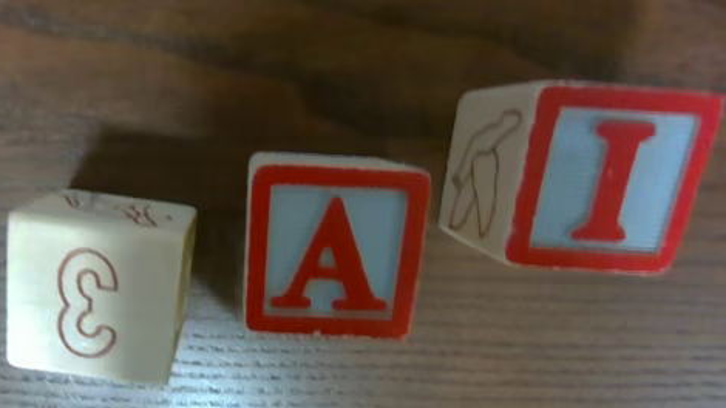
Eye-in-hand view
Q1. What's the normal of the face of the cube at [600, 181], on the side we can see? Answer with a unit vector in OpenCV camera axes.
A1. (0.22, 0.15, -0.96)

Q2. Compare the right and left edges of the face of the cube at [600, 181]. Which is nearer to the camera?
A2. left

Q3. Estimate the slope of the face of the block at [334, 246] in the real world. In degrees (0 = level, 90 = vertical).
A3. 1°

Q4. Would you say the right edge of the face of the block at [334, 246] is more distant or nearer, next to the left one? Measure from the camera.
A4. more distant

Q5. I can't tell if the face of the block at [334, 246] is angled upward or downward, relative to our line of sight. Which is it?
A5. down

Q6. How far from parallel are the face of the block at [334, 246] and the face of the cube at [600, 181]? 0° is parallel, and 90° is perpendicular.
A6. 1°

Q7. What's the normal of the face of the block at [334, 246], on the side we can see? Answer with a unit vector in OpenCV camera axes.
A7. (0.24, 0.13, -0.96)

